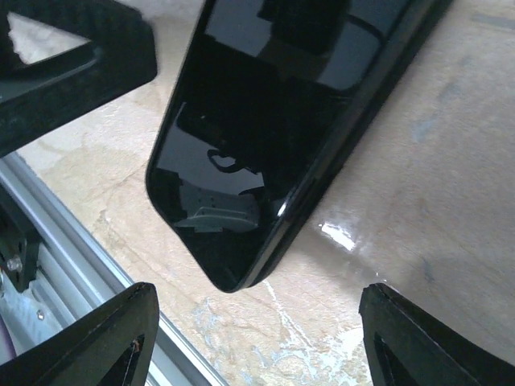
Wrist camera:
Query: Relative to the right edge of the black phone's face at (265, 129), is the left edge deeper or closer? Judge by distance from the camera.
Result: deeper
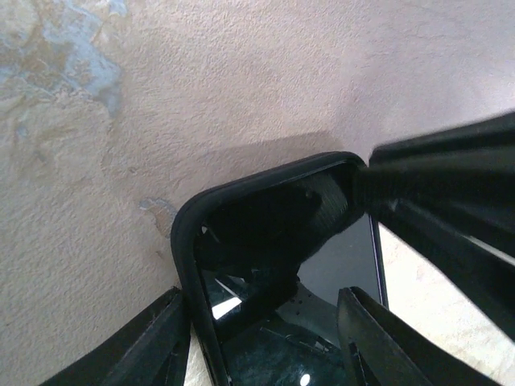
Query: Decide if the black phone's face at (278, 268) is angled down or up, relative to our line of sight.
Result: down
